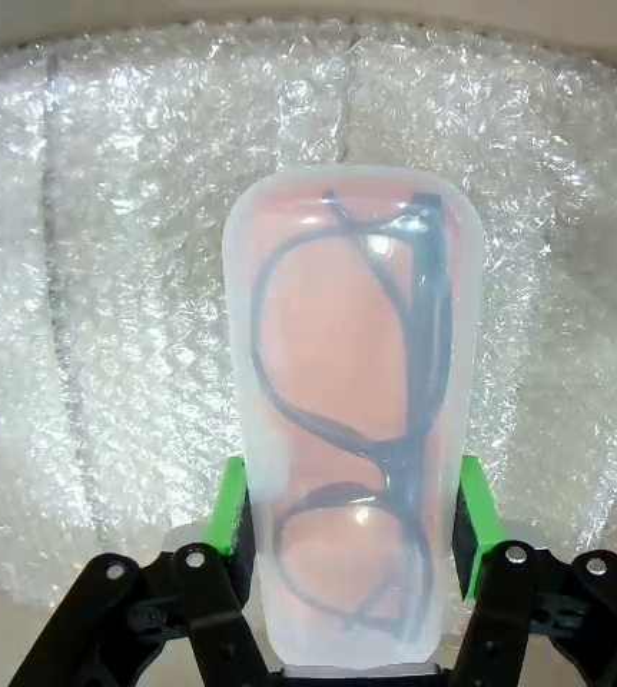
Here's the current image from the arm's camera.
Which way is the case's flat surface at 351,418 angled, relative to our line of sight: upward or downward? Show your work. Normal (right, down, forward): (-0.07, 0.21, -0.98)
Result: Down.
